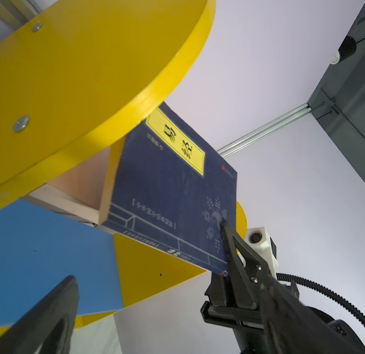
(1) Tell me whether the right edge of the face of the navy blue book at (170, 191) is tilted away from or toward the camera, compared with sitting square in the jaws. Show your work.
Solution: Normal (right, down, forward): [0.77, -0.26, -0.58]
Line between the fingertips: [1.00, 0.00, 0.07]
Result: away
